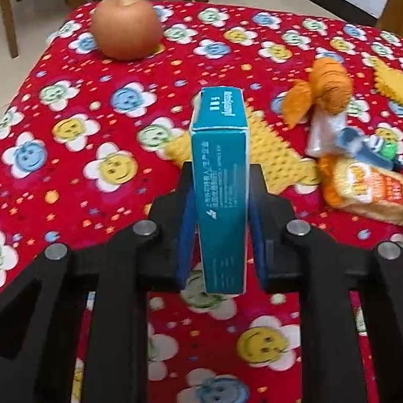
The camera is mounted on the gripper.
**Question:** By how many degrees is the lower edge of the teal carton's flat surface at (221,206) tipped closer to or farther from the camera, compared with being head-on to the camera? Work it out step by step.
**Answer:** Normal (right, down, forward): (-0.07, 0.60, -0.80)
Result: farther by 38°

